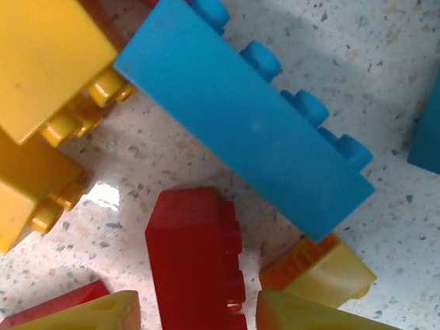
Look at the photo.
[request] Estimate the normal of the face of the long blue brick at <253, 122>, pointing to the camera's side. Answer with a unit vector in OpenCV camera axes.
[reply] [0.07, 0.25, -0.97]
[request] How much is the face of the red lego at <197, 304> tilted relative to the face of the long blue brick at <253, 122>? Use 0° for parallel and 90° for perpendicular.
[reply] 2°
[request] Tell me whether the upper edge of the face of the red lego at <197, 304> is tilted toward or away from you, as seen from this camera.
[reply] toward me
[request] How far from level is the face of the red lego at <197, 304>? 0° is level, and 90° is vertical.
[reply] 1°
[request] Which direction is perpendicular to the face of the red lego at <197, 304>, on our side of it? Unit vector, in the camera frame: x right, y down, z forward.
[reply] [0.04, 0.23, -0.97]
